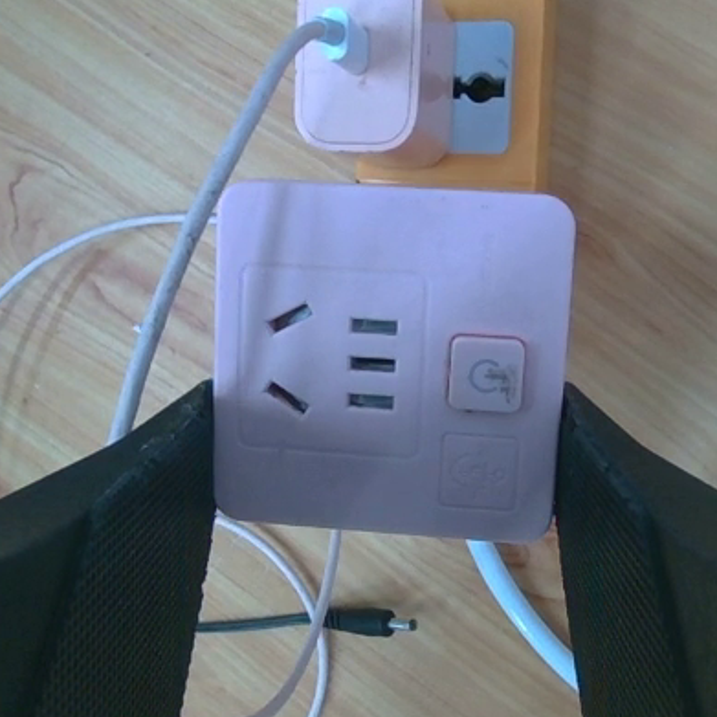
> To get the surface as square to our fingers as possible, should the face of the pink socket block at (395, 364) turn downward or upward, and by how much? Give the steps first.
Normal (right, down, forward): x=-0.14, y=0.17, z=-0.98
Fingers: x=0.05, y=-0.81, z=0.58
Result: Turn it 44° down
